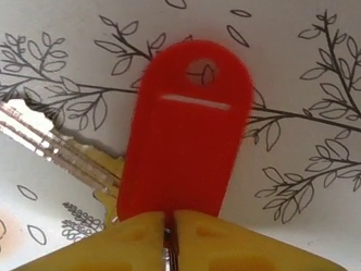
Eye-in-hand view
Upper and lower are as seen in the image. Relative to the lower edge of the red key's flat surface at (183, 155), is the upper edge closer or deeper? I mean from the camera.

Closer

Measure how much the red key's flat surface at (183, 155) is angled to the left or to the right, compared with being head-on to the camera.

To the right by 4°

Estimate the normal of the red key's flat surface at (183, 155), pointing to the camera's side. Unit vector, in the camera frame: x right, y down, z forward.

[0.06, 0.49, -0.87]

